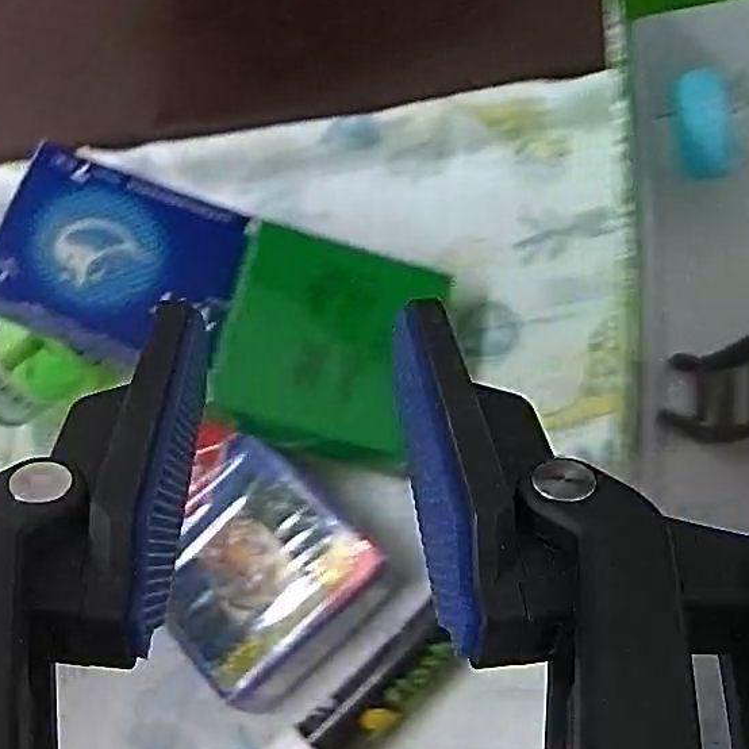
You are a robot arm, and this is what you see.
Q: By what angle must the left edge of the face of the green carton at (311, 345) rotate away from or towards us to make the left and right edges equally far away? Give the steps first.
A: Normal (right, down, forward): [0.30, -0.35, -0.89]
Result: turn it away from us by 15 deg
